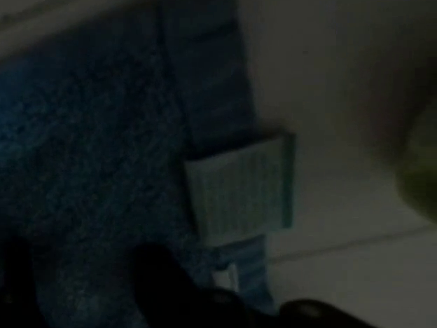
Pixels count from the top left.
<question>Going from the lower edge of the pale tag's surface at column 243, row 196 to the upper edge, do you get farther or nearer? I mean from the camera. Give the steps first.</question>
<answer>Normal (right, down, forward): x=0.40, y=0.53, z=-0.75
Result: nearer</answer>
